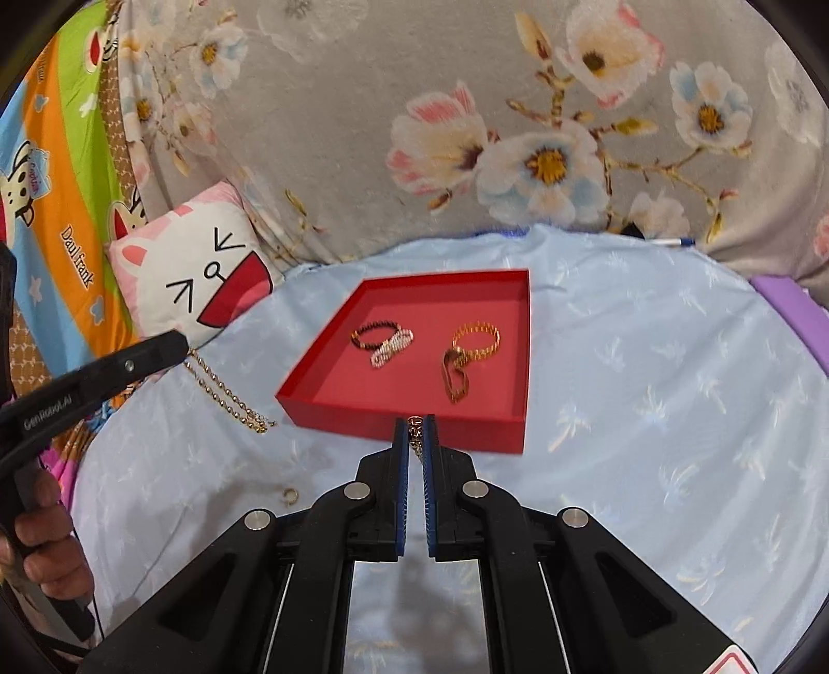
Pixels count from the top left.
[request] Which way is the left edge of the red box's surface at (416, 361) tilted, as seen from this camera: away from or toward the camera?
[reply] away from the camera
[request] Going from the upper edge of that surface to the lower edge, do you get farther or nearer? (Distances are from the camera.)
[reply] nearer
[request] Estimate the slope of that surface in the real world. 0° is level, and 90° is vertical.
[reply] 1 degree
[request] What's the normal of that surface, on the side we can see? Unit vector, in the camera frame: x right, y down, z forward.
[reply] [-0.23, -0.77, -0.59]
